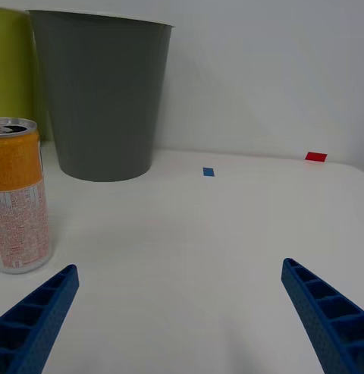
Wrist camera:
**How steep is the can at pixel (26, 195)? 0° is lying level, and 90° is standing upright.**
85 deg

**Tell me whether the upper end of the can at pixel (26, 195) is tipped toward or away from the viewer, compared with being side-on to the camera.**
toward

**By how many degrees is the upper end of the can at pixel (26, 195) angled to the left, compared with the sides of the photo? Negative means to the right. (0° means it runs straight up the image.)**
3

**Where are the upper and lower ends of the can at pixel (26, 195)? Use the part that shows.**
(22, 118) and (30, 271)

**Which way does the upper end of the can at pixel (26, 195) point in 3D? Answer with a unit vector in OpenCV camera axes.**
(0.15, -0.92, -0.37)

